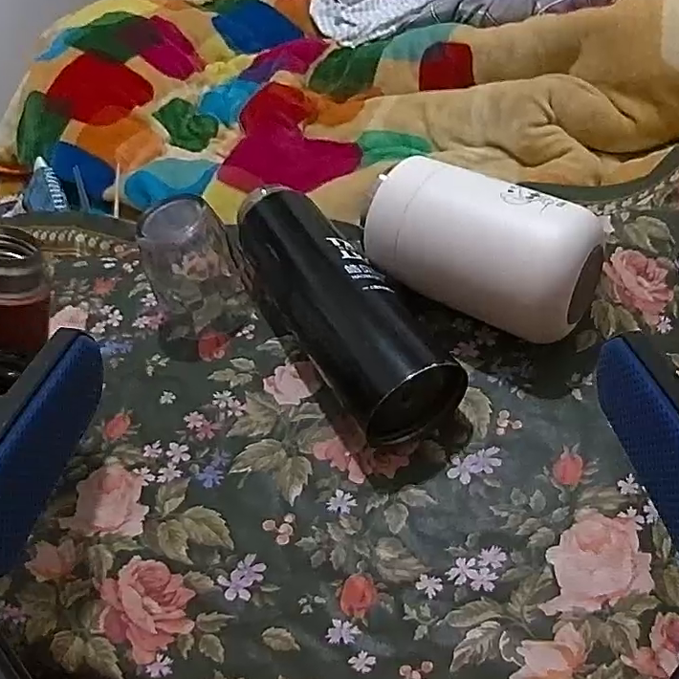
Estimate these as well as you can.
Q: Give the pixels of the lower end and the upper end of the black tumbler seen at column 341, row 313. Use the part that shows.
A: column 426, row 434 and column 258, row 188
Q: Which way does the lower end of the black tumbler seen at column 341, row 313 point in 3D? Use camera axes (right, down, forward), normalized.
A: x=0.43, y=0.67, z=-0.61
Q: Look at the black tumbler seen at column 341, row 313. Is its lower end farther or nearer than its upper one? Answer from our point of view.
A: Nearer
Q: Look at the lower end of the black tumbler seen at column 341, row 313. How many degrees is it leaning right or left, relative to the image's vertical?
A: 34° right
